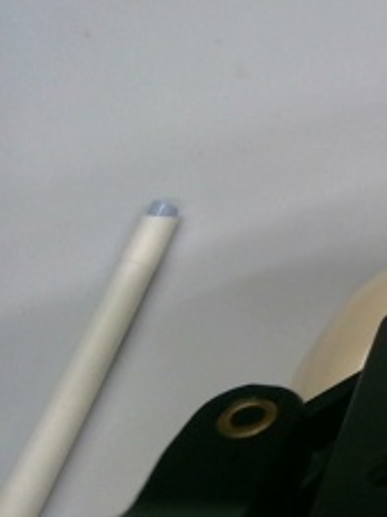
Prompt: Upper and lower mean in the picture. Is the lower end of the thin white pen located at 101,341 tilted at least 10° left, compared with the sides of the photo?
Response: yes

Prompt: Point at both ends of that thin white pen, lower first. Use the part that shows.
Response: 13,516 and 167,203

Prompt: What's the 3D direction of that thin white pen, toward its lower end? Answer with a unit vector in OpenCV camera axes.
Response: x=-0.35, y=0.92, z=-0.18

